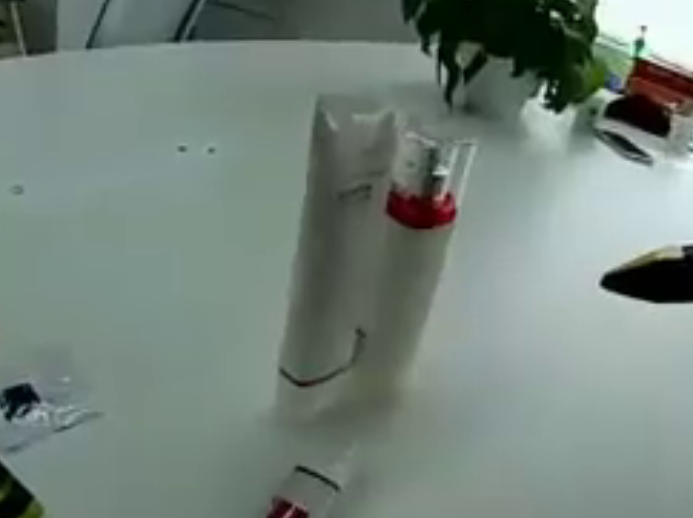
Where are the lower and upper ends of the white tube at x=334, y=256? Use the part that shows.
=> x=306, y=415 and x=361, y=97
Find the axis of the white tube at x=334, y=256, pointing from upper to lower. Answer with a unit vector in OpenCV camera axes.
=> (-0.16, 0.87, 0.47)
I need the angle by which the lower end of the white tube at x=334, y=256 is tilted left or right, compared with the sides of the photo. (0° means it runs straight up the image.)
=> 10° left
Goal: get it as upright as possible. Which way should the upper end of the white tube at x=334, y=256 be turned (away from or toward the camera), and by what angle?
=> Turn it 1° toward the camera
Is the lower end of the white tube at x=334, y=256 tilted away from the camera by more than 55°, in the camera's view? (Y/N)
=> N
